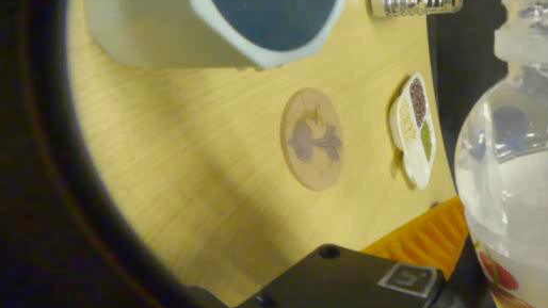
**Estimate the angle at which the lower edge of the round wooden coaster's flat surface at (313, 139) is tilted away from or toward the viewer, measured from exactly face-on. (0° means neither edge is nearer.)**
3° toward

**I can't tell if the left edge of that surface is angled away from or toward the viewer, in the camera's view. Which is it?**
toward

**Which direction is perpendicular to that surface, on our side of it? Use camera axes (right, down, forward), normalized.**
x=0.73, y=0.00, z=-0.69

